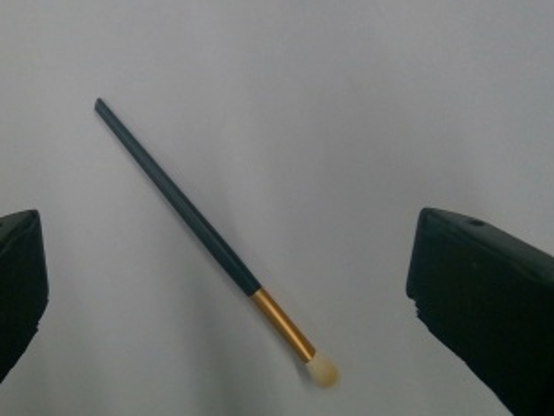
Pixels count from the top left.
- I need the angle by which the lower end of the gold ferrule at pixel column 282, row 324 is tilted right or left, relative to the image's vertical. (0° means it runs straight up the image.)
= 40° right
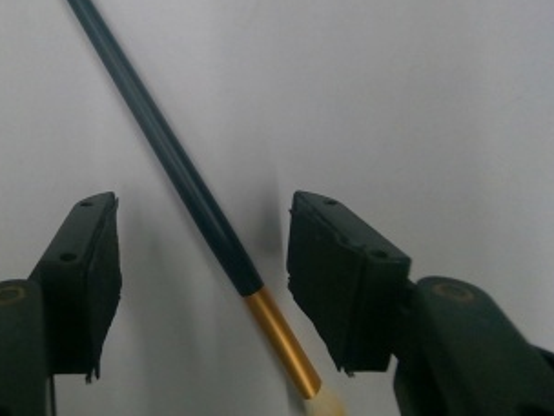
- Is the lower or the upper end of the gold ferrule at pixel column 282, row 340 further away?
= lower
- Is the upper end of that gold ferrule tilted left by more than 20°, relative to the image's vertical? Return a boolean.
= true
